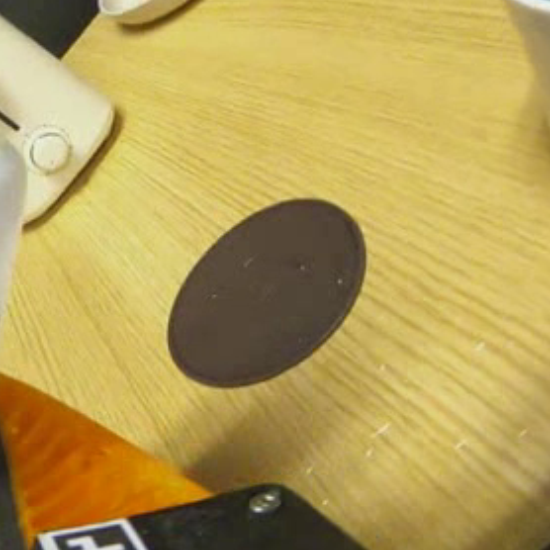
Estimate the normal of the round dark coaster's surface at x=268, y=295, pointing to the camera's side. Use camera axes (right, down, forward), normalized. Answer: x=-0.49, y=-0.49, z=-0.73
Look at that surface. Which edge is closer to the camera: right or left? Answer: The right edge.
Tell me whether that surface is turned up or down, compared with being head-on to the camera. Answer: Up.
